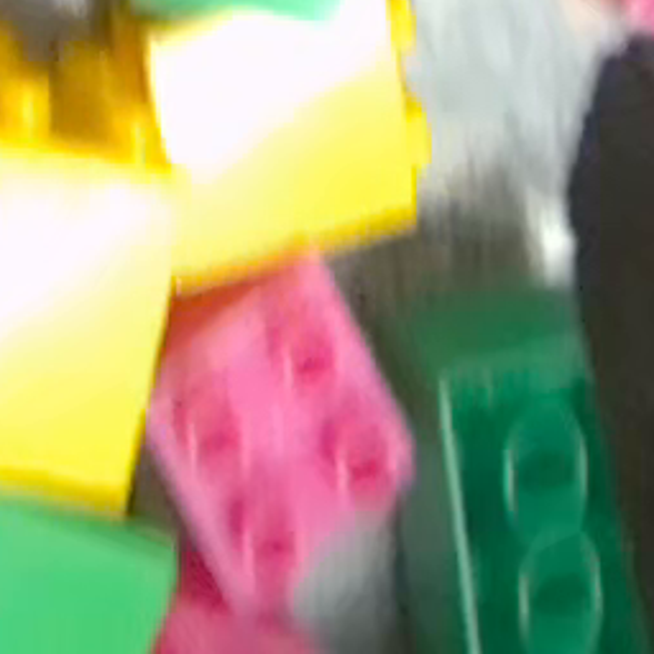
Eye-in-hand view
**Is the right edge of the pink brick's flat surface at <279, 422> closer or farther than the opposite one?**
farther

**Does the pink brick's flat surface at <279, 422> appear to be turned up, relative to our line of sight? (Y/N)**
N

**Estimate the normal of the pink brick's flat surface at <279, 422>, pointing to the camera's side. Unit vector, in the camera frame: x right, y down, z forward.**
(0.41, 0.41, -0.81)

